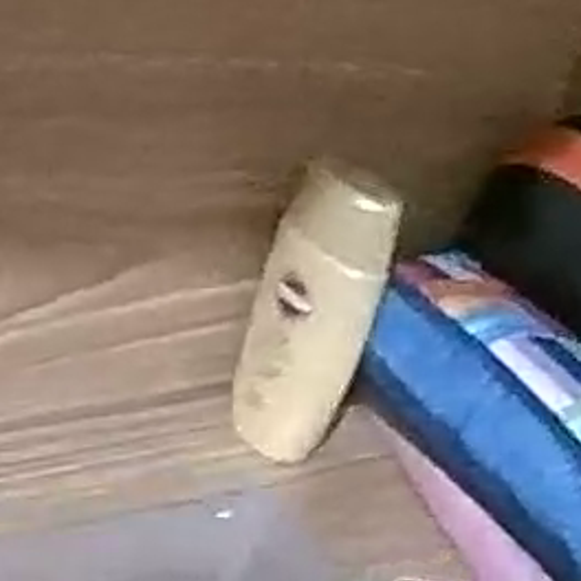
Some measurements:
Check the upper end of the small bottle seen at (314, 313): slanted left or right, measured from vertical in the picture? Right.
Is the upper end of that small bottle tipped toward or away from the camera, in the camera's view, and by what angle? Toward by 26°.
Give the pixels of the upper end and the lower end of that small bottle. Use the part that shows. (359, 169) and (266, 457)
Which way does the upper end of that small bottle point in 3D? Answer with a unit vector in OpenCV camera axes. [0.28, -0.86, -0.42]
